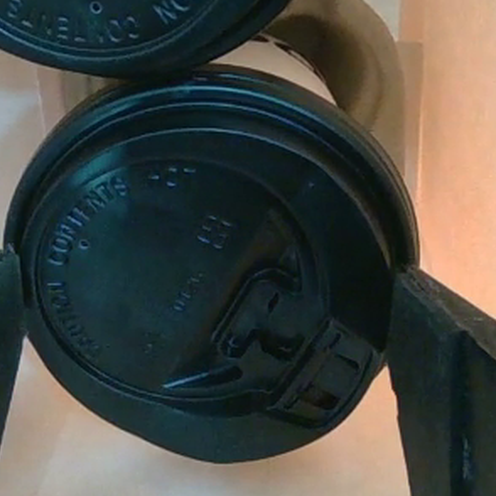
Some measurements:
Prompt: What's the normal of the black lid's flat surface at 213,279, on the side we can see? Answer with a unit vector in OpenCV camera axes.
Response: (-0.08, 0.42, -0.91)

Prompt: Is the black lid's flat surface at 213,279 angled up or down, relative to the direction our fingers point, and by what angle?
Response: 31° up.

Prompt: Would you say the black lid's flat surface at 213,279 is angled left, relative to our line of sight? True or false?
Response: True.

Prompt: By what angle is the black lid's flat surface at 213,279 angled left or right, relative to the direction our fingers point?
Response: 6° left.

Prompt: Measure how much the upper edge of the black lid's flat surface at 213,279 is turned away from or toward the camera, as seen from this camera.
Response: 27° toward the camera.

